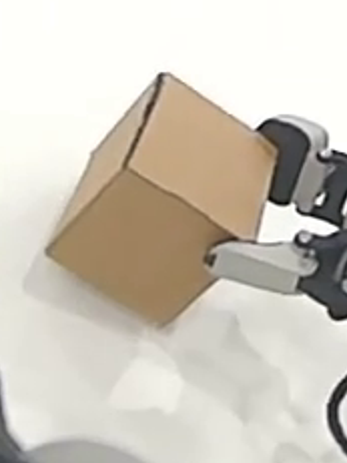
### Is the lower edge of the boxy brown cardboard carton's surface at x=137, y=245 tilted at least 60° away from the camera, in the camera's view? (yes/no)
No

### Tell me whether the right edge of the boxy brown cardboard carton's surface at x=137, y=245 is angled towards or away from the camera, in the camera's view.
Towards

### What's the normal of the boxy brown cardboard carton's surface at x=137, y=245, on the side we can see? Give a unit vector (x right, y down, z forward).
(-0.28, 0.72, -0.64)

